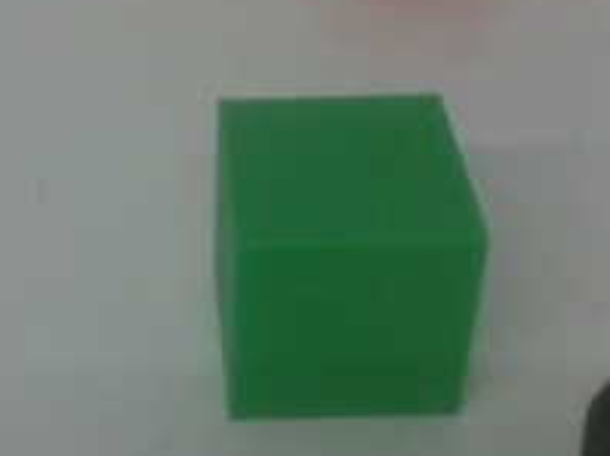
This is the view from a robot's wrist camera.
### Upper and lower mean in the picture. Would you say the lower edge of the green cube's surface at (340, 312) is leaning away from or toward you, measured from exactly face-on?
Away

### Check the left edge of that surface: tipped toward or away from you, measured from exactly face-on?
Toward

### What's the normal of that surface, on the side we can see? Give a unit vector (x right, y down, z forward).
x=0.11, y=0.69, z=-0.72

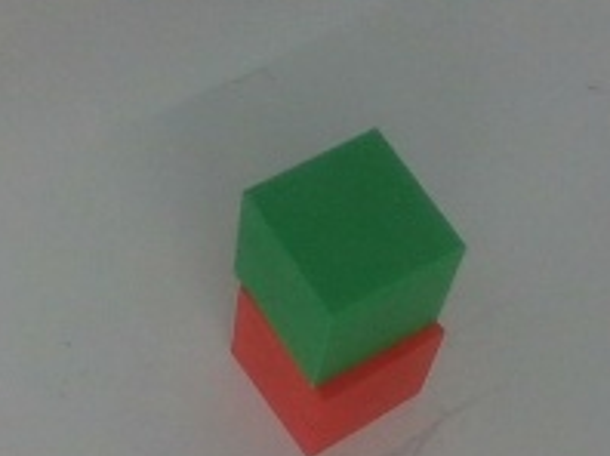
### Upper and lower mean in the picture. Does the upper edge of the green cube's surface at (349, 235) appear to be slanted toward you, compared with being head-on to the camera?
No

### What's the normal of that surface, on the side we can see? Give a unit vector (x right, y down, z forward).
x=0.06, y=-0.46, z=-0.88

